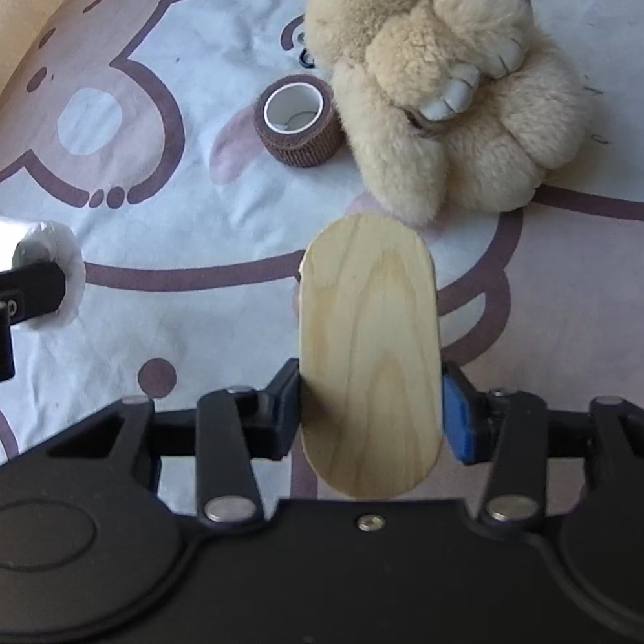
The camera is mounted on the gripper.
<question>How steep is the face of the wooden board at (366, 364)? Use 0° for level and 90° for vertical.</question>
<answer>4 deg</answer>
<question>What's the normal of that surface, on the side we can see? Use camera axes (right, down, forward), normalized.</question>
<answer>[-0.13, -0.13, -0.98]</answer>
